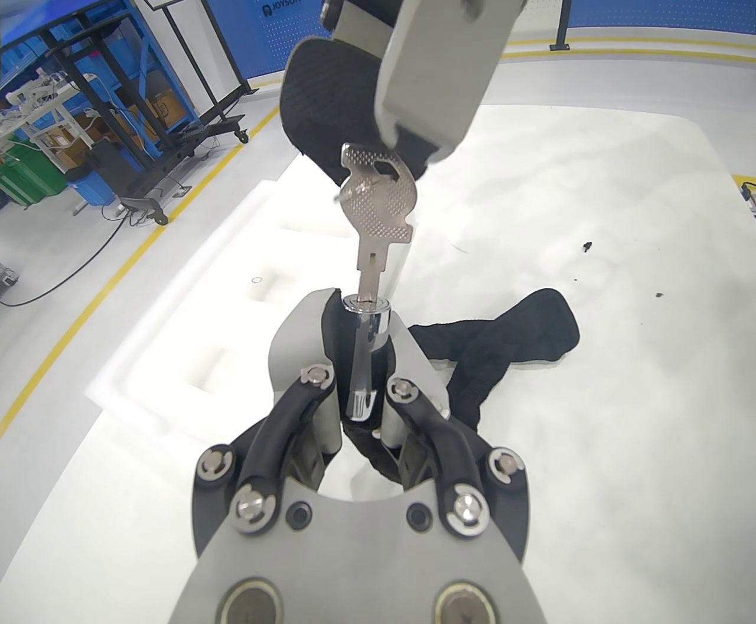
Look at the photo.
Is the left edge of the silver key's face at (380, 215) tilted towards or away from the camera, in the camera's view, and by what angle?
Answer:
towards by 6°
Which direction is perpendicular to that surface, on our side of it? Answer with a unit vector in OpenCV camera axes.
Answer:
x=0.10, y=0.44, z=-0.89
